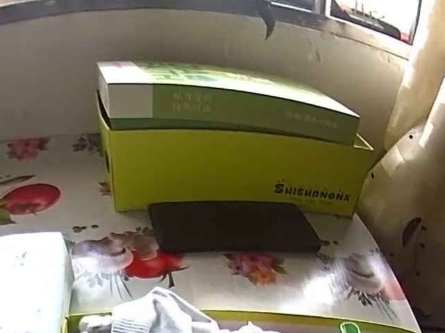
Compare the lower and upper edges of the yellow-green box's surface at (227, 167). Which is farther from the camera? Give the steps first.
Normal (right, down, forward): [0.25, 0.48, -0.84]
Result: lower

